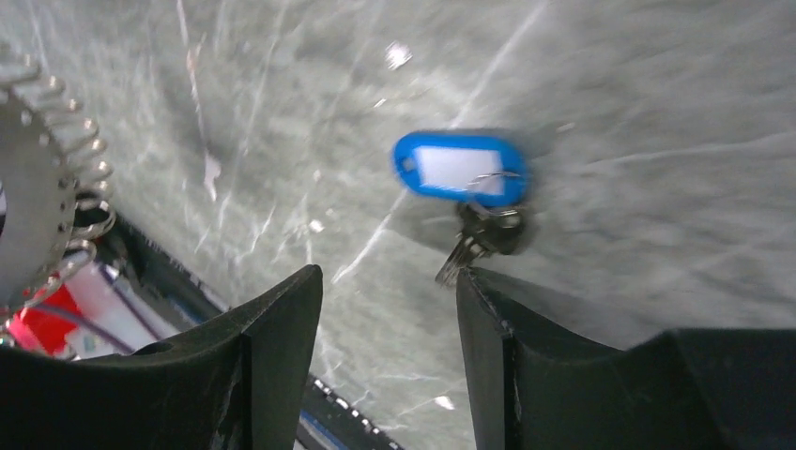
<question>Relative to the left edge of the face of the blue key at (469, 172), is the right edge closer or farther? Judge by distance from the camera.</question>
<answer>Closer</answer>
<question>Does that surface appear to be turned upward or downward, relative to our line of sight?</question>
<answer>Down</answer>
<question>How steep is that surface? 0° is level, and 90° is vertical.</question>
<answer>2°</answer>
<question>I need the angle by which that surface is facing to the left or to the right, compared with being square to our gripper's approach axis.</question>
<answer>34° left</answer>
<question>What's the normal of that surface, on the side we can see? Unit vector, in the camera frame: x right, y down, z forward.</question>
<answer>(-0.55, 0.46, -0.70)</answer>
